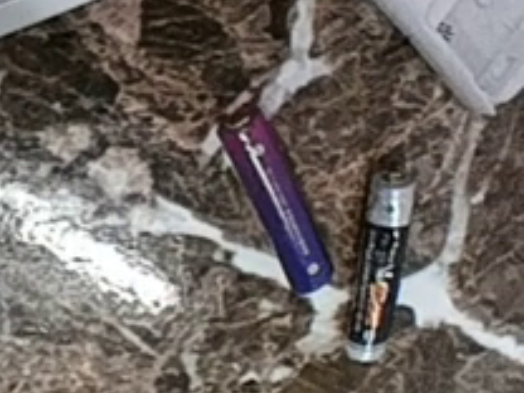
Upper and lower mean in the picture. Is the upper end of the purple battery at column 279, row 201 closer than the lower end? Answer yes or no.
Yes
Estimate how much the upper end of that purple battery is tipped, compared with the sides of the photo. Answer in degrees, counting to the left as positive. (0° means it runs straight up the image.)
24
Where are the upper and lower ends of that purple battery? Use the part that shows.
column 238, row 115 and column 317, row 289
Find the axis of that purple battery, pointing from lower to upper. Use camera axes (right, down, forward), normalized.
(-0.40, -0.79, -0.46)
